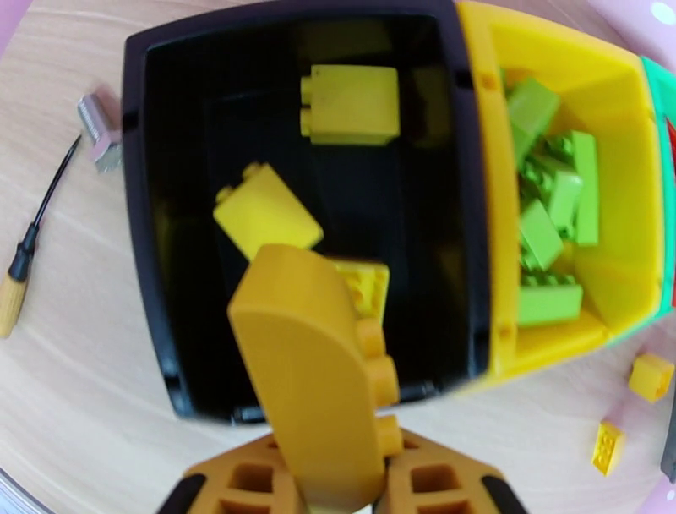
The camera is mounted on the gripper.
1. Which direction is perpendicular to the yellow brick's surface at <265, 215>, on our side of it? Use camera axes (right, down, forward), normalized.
x=0.13, y=0.18, z=-0.98
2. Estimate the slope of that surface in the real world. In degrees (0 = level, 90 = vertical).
2°
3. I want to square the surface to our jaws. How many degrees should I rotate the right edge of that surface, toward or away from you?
turn it toward me by 7°
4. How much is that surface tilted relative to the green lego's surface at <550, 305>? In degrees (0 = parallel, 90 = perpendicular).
1°
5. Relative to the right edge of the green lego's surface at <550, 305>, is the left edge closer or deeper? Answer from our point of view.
closer
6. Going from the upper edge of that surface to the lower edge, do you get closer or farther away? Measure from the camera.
farther away
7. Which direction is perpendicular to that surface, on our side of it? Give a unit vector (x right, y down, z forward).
x=0.11, y=0.18, z=-0.98
